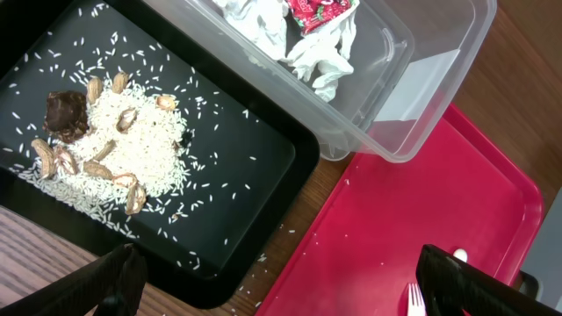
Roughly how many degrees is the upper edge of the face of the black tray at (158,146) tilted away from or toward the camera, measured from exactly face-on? away from the camera by 2°
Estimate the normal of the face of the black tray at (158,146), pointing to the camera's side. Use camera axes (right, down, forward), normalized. (0.28, 0.00, -0.96)
